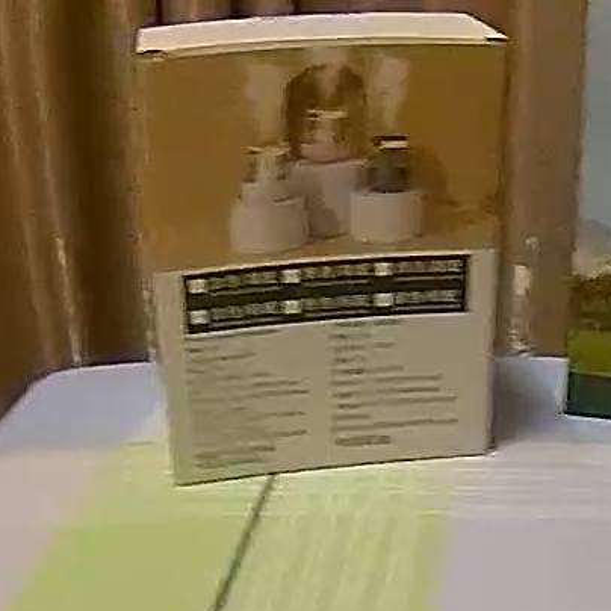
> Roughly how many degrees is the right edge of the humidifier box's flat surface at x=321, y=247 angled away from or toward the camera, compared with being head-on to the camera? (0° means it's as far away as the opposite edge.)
away from the camera by 6 deg
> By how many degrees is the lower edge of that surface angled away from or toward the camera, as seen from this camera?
away from the camera by 12 deg
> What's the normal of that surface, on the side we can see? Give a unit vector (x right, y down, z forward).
(0.10, 0.26, -0.96)
